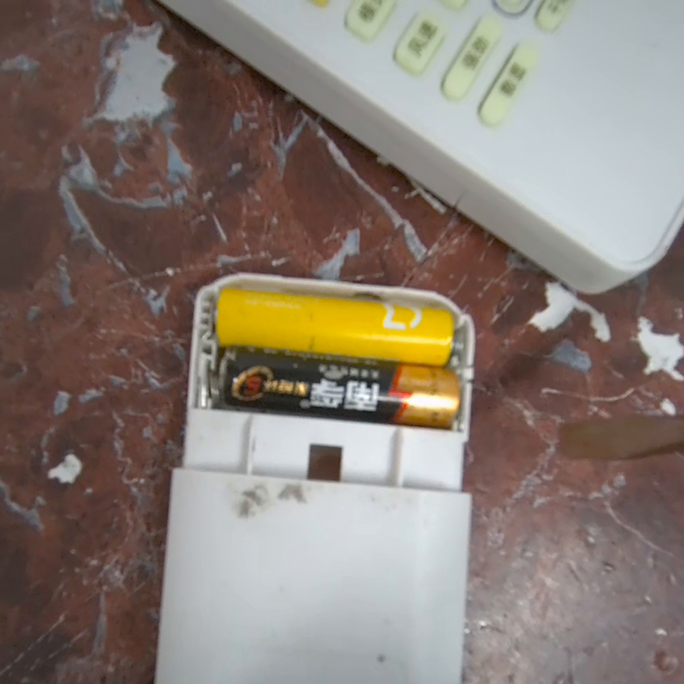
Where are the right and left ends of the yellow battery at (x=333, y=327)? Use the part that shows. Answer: (x=453, y=341) and (x=216, y=314)
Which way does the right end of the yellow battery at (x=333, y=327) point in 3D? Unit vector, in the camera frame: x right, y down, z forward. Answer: [0.99, 0.11, 0.07]
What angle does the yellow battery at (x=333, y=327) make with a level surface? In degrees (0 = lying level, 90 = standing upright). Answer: 1 degree.
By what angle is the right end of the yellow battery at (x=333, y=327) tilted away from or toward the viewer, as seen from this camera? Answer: 3 degrees away.
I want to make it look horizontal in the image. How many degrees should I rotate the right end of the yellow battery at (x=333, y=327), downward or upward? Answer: Turn it 7 degrees up.
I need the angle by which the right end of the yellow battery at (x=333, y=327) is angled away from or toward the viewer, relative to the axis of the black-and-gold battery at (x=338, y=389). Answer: 0 degrees.
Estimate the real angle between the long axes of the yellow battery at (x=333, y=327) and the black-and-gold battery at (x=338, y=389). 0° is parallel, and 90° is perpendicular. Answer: 1 degree.
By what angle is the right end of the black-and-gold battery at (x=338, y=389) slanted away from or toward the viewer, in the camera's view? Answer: 4 degrees away.
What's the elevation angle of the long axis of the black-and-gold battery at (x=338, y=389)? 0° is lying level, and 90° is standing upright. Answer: 2 degrees.
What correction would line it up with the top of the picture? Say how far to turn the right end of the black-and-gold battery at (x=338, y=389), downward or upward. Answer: Turn it 8 degrees up.
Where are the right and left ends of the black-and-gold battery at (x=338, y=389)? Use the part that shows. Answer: (x=460, y=405) and (x=219, y=373)
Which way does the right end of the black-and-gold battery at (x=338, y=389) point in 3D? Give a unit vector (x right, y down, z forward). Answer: [0.99, 0.13, 0.06]
